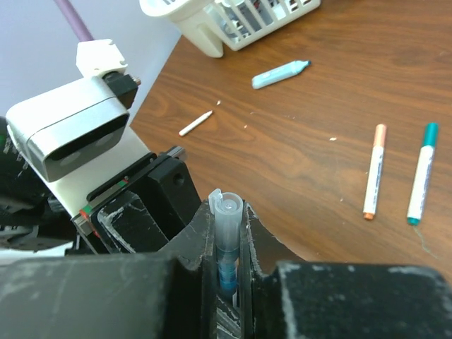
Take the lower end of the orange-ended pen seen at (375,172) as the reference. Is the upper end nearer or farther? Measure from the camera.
Farther.
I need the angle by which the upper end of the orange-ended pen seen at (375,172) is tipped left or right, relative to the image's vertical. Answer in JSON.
{"direction": "right", "degrees": 9}
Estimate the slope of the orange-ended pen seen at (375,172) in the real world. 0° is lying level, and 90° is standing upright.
0°.
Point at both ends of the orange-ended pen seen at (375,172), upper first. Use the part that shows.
(382,123) and (367,219)
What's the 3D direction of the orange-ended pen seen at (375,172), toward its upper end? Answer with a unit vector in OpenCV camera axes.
x=0.25, y=-0.95, z=0.19
